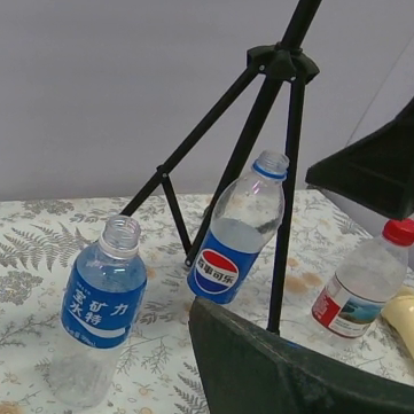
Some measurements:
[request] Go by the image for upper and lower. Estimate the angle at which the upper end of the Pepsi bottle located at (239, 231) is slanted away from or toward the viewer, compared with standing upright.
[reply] Away from the viewer by 7 degrees.
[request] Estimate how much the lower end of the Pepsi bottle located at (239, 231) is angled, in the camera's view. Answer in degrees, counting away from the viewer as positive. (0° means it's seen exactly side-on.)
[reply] 25
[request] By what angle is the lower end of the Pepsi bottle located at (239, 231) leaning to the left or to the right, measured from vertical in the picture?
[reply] To the left by 27 degrees.
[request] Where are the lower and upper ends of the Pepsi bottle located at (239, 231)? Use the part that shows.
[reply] (201, 305) and (279, 152)
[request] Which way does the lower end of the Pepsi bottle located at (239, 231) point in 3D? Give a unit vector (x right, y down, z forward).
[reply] [-0.36, 0.85, 0.39]
